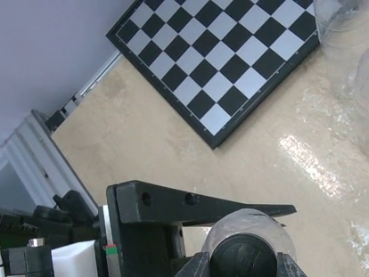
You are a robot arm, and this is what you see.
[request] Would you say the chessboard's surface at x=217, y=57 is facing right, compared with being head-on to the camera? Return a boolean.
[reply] False
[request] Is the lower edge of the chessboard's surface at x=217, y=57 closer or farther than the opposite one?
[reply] Closer.
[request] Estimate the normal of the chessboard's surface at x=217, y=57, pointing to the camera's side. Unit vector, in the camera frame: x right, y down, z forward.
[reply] (-0.47, -0.36, -0.81)
